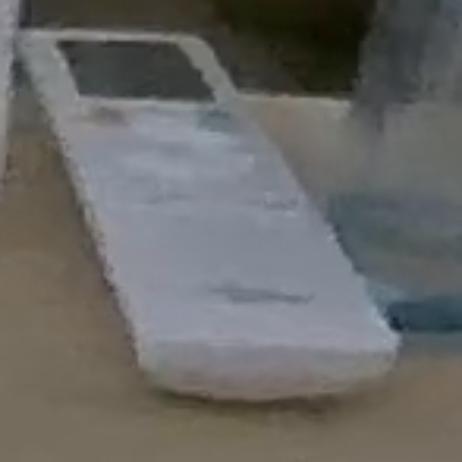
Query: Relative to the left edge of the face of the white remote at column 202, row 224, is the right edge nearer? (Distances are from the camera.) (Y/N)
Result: N
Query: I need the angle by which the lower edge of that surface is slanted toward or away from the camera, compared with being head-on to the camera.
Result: Toward by 67 degrees.
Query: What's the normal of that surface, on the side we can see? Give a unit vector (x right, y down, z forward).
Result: x=0.11, y=-0.91, z=-0.40
